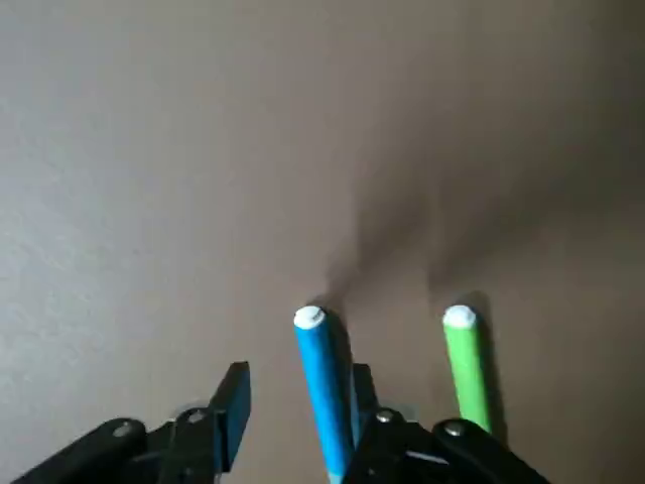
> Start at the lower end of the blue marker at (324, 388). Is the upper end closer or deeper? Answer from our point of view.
Closer.
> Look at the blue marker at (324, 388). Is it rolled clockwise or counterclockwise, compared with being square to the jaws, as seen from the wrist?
Counterclockwise.
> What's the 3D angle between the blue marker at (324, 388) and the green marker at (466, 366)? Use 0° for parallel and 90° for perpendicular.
5°.
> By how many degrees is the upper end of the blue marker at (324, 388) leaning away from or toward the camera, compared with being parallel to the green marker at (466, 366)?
1° toward the camera.
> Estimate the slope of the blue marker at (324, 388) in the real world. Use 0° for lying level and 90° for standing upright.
0°.
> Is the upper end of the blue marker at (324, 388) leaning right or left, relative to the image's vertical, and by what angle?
11° left.
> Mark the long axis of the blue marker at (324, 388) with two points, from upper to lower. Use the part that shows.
(308, 306) and (342, 482)
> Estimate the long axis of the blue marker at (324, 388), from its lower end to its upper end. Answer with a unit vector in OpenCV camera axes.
x=-0.16, y=-0.94, z=-0.30
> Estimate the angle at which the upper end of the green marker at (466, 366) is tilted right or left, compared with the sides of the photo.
9° left.
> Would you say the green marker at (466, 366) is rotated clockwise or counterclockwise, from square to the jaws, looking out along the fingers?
Counterclockwise.
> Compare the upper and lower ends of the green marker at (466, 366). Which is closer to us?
The upper end.
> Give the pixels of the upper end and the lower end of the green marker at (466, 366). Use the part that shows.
(457, 305) and (477, 432)
